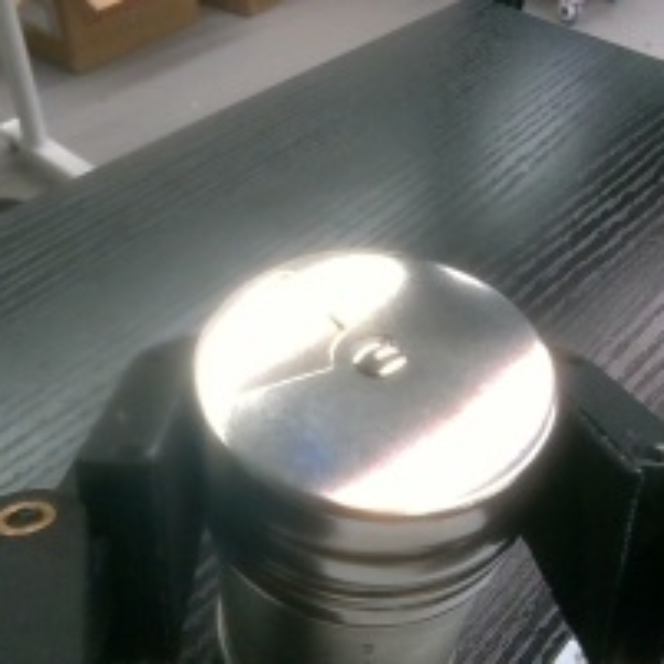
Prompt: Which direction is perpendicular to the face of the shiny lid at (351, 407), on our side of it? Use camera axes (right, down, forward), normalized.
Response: x=0.07, y=-0.68, z=-0.73

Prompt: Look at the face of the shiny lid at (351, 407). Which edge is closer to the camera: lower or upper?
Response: lower

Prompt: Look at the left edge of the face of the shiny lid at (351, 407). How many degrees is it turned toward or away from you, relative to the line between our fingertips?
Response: 1° toward

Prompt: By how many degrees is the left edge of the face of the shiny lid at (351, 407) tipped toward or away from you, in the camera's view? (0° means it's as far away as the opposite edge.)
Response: 7° toward

